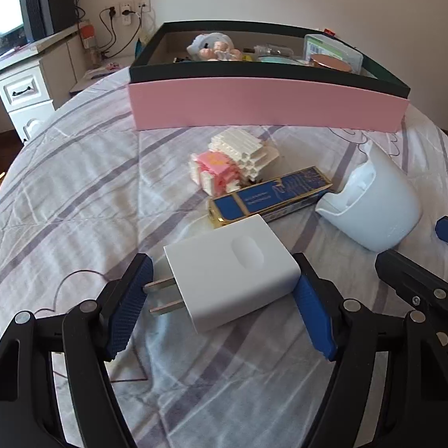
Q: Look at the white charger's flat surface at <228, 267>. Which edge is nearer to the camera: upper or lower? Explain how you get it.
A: Normal (right, down, forward): [0.01, -0.59, -0.81]
Result: the lower edge
